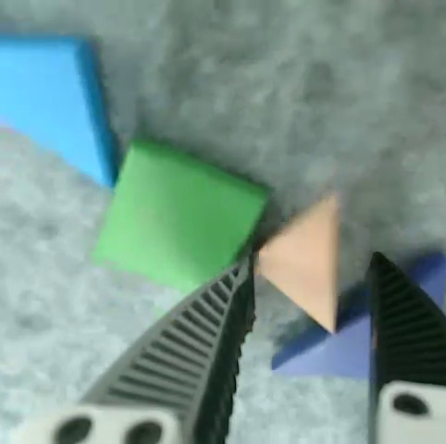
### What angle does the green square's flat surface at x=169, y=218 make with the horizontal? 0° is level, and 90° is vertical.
2 deg

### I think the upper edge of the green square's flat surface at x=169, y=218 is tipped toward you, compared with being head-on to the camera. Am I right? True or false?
True

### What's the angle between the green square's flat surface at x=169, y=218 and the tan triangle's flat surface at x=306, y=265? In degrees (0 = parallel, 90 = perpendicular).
5 deg

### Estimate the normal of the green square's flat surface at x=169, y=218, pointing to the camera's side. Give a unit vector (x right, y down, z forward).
[-0.11, 0.57, -0.81]

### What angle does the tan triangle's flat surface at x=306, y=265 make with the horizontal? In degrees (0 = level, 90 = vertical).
6 deg

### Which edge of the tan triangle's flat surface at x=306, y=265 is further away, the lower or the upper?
Lower

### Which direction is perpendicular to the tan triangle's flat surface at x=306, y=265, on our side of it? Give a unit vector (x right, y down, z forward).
[-0.19, 0.56, -0.81]

